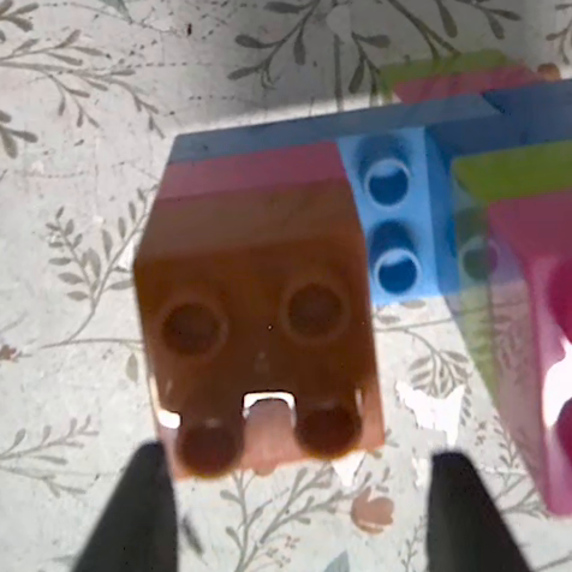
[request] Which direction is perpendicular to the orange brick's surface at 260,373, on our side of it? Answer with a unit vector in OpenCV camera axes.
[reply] [0.04, 0.31, -0.95]
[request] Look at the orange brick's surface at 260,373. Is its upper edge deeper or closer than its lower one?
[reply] Closer
